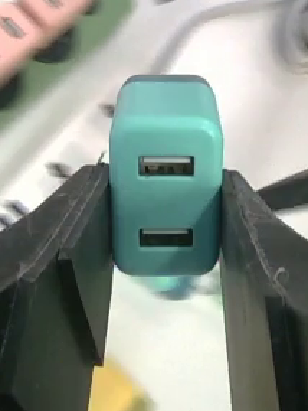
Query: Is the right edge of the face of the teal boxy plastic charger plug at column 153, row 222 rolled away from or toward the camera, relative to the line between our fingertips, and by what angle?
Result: Away by 2°
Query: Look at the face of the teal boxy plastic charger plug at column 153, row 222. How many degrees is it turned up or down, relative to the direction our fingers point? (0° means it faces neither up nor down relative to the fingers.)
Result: Up by 34°
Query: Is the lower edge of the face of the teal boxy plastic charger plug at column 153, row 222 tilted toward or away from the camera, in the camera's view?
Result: Away
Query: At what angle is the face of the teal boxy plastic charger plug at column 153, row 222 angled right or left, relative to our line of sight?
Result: Left by 2°
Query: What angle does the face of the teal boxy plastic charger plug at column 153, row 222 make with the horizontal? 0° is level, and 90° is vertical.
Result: 43°
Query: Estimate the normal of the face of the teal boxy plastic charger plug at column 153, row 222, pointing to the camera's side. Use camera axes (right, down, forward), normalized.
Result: x=-0.04, y=0.45, z=-0.89
